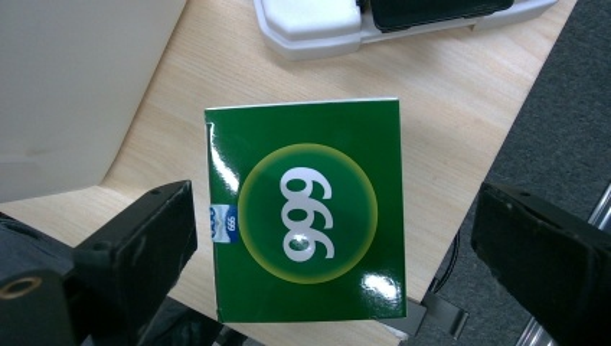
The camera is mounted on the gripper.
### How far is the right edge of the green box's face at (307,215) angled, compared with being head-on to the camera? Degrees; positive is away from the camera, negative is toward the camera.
-2

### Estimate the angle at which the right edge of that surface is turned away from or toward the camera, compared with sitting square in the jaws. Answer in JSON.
{"direction": "toward", "degrees": 3}

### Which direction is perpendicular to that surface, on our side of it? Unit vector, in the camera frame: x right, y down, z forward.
(-0.04, 0.04, -1.00)

